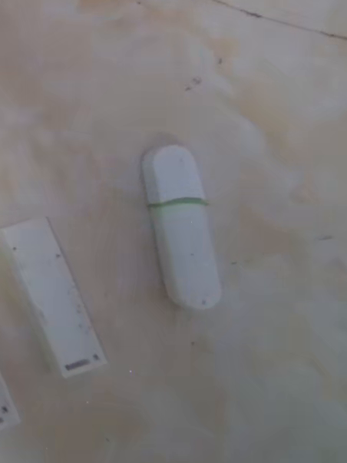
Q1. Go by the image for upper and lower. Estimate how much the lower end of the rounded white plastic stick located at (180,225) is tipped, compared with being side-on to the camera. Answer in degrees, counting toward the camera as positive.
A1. -1

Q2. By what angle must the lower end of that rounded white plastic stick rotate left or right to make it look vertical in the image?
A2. Turn it 11° left.

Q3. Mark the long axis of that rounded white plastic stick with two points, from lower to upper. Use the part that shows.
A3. (197,309) and (164,145)

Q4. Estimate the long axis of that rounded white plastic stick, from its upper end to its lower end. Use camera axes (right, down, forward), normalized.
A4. [0.11, 0.99, 0.02]

